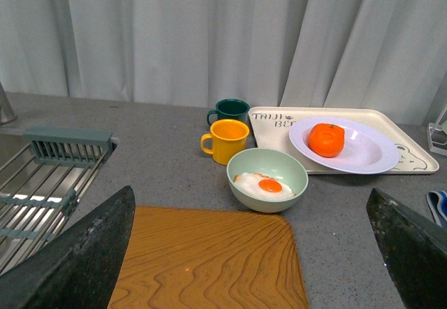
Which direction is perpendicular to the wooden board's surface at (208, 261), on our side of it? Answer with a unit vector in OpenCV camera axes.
x=0.06, y=-0.81, z=-0.59
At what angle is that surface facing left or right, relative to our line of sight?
1 degree right
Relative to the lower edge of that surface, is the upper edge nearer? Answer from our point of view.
no
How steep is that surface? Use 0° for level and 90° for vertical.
2 degrees
